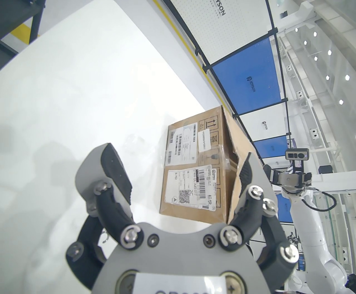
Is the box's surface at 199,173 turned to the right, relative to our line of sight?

No.

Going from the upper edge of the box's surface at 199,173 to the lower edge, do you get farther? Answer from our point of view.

No.

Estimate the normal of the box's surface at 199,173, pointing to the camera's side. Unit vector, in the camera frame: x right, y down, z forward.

(-0.64, -0.29, -0.71)

